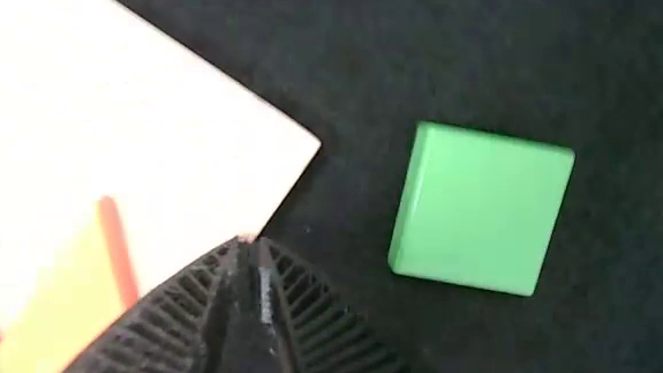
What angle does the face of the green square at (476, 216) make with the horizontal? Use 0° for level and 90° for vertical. 1 degree
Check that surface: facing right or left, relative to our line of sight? right
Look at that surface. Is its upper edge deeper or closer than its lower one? closer
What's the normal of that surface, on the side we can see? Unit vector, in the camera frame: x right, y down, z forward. [0.12, 0.21, -0.97]
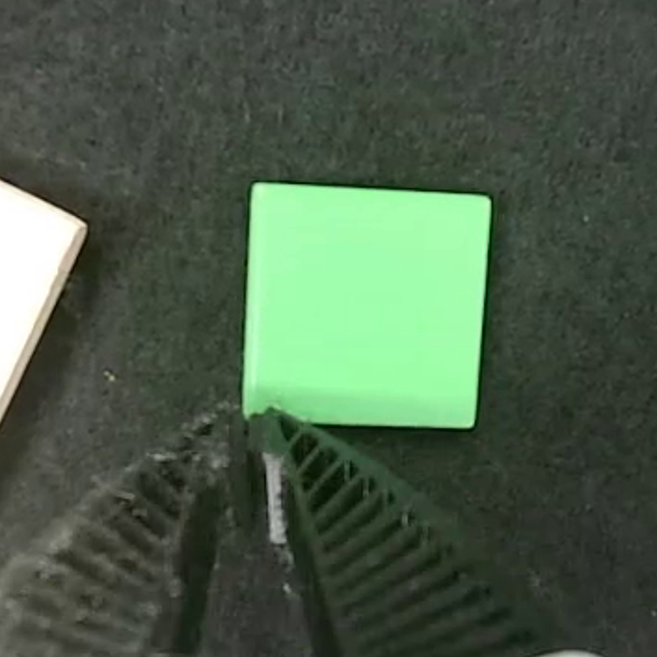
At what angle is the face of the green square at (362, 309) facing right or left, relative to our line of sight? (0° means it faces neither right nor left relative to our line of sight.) 8 degrees right
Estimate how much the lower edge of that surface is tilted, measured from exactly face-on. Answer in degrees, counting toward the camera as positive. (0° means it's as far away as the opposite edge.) -6
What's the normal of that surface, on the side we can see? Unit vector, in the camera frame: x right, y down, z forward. [0.10, 0.12, -0.99]
